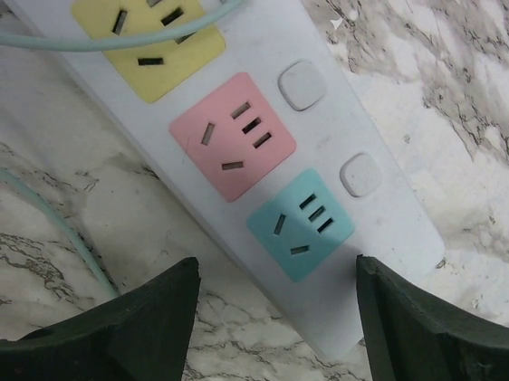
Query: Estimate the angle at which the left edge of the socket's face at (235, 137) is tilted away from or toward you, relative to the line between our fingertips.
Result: 20° toward me
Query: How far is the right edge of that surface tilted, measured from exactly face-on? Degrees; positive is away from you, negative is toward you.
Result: 10
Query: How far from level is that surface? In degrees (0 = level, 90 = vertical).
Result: 0°
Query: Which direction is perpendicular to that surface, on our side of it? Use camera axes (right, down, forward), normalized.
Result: x=0.23, y=0.08, z=-0.97
